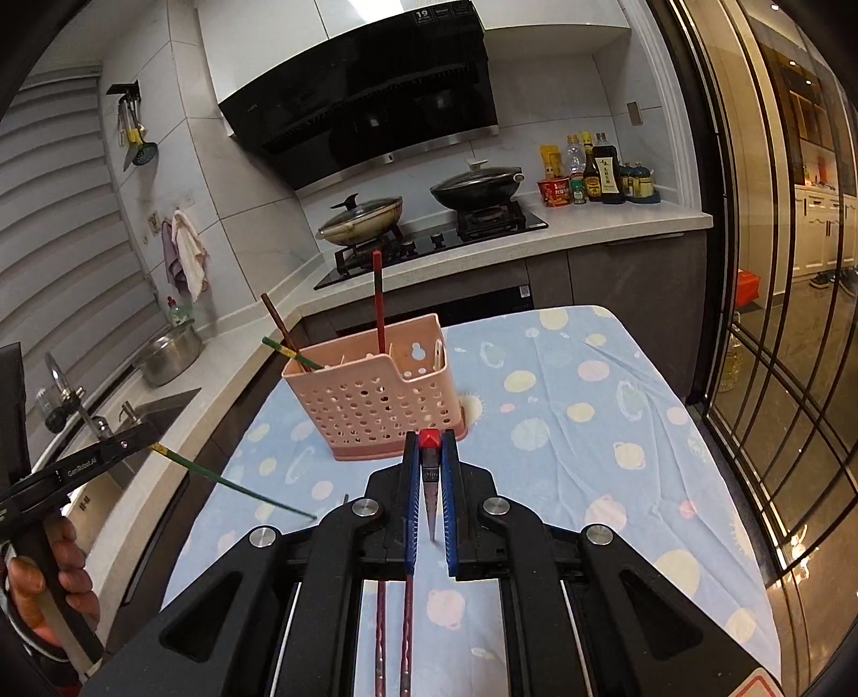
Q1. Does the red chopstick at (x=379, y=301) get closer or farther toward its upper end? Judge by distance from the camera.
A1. Closer.

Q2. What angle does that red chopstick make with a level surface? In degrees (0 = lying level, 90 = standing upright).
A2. 73 degrees.

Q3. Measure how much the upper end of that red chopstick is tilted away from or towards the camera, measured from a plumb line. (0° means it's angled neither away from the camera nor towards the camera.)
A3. 6 degrees towards.

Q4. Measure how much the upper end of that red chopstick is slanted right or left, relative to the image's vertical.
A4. 3 degrees left.

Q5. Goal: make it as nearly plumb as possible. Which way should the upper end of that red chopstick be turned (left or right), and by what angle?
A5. Turn it 16 degrees left.

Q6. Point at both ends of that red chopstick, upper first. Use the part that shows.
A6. (x=376, y=250) and (x=382, y=353)

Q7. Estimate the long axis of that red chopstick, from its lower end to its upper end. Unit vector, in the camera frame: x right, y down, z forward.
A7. x=0.02, y=-0.85, z=-0.52

